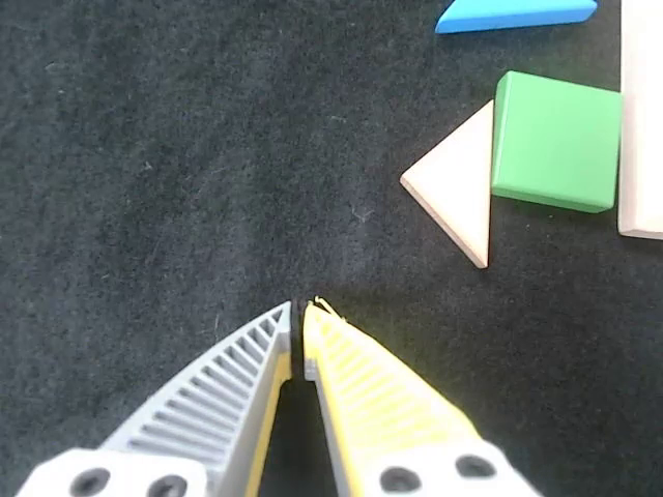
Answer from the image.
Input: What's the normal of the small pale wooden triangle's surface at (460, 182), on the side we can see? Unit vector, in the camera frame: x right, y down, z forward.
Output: x=0.04, y=-0.07, z=-1.00
